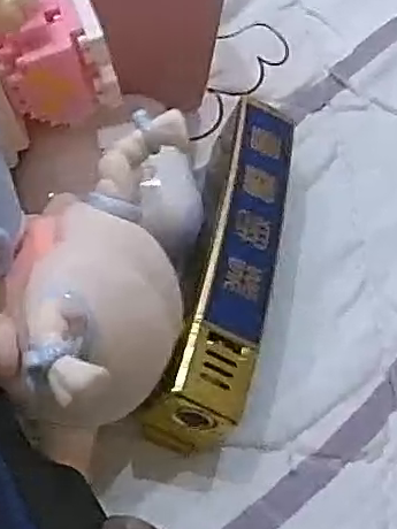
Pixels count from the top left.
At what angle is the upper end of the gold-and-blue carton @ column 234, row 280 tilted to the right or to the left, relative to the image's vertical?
13 deg to the right
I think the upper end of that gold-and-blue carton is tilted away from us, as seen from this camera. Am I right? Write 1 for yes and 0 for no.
1
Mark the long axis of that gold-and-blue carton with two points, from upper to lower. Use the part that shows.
column 265, row 103 and column 185, row 453
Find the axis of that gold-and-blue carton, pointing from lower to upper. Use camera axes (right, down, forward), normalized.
(0.22, -0.79, 0.58)
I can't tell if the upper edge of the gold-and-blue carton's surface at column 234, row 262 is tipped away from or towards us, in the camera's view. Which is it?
away from us
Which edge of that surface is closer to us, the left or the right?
the left edge
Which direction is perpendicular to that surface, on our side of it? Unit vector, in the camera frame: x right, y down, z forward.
(0.41, -0.47, -0.78)
